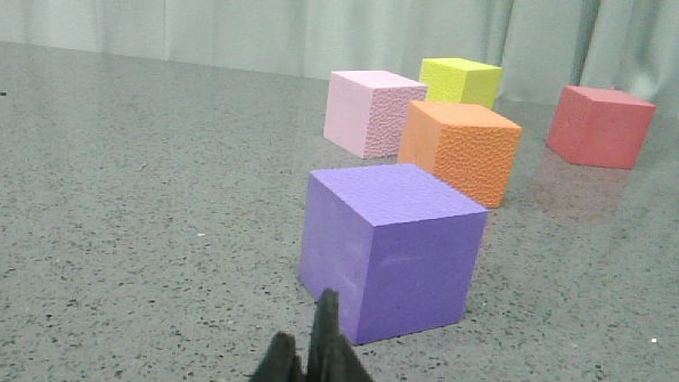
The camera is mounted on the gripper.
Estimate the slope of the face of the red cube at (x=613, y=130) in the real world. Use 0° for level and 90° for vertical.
90°

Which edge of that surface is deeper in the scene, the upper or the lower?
lower

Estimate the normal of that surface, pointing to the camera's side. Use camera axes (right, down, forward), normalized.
[0.06, 0.38, -0.92]

